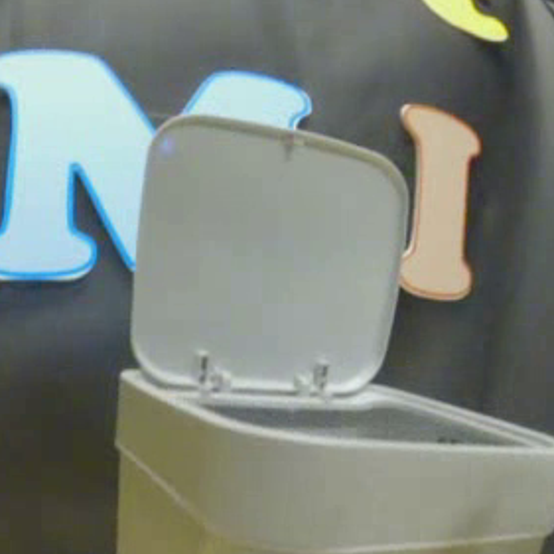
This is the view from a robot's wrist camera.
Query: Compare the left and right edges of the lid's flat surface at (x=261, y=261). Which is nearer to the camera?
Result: Left.
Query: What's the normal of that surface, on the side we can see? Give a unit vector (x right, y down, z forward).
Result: [0.46, 0.01, -0.89]
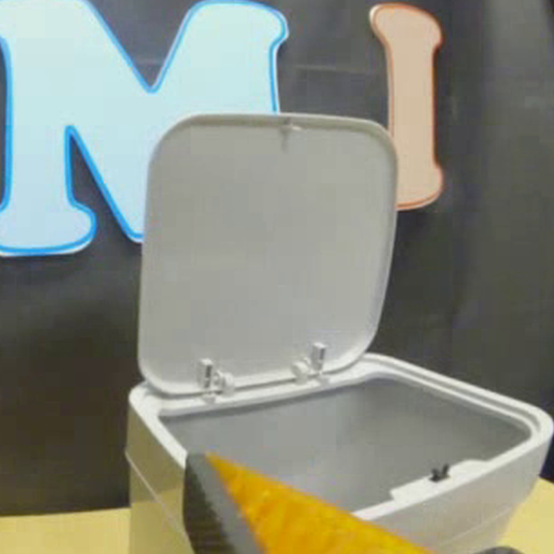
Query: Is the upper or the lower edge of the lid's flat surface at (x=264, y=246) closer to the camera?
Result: Upper.
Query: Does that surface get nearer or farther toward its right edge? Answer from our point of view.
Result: Farther.
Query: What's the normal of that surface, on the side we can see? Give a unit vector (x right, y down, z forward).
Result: [0.52, 0.21, -0.83]
